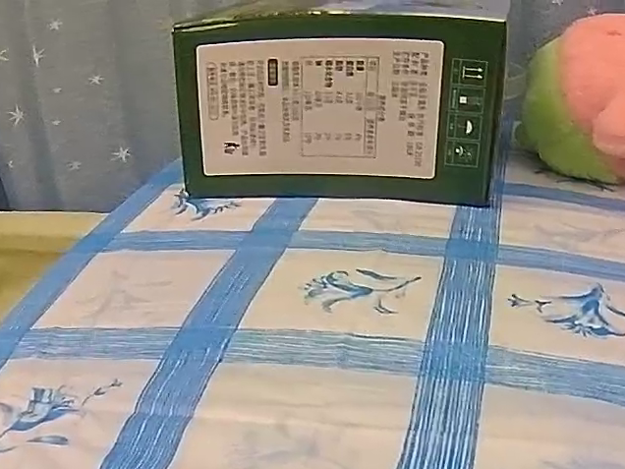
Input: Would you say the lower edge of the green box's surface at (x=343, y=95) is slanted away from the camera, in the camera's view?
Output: Yep
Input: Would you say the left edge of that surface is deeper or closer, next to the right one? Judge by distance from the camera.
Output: Deeper
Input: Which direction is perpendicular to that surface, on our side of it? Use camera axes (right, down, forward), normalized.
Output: x=-0.23, y=0.37, z=-0.90
